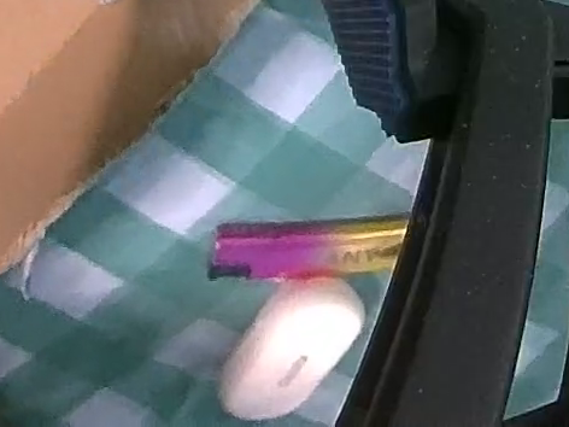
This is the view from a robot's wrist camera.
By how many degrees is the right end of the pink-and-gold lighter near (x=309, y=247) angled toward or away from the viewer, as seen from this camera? Away by 15 deg
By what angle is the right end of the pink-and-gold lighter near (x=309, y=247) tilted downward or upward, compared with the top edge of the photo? Up by 5 deg
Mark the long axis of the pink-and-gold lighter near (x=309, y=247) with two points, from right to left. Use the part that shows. (x=408, y=235) and (x=209, y=252)
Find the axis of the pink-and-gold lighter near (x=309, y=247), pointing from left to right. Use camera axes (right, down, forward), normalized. x=0.97, y=-0.02, z=0.23
